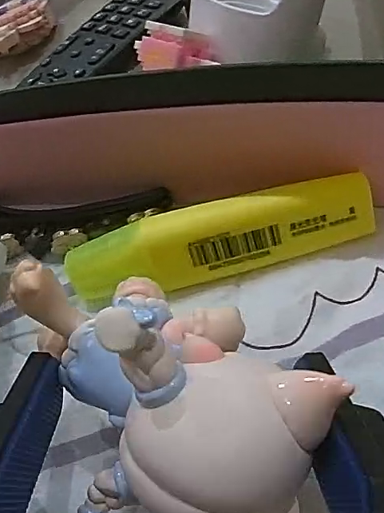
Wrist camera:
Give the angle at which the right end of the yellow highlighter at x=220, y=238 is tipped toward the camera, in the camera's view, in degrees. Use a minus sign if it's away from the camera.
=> 4
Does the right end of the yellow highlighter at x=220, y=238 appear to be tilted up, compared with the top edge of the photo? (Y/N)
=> Y
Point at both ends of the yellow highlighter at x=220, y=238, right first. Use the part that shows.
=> x=373, y=204 and x=66, y=272
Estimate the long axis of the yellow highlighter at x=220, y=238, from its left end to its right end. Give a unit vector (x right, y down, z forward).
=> [0.97, -0.21, -0.13]
